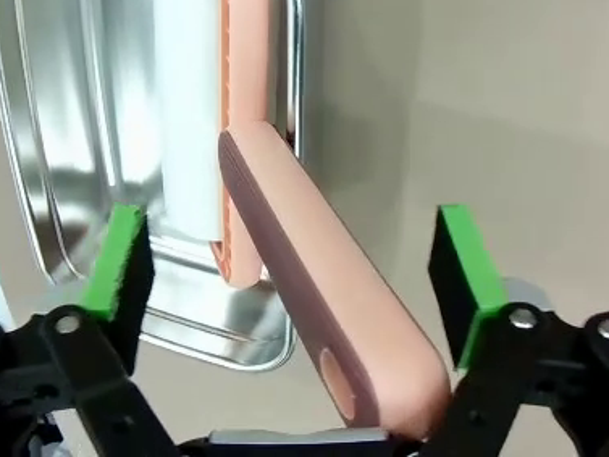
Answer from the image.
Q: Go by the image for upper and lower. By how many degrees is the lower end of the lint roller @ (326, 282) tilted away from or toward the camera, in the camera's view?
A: toward the camera by 47 degrees
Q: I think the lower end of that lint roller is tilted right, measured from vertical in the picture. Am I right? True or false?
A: true
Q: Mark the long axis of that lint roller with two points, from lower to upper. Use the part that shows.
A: (421, 439) and (236, 122)
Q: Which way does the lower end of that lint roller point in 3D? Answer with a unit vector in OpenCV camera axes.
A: (0.34, 0.59, -0.74)
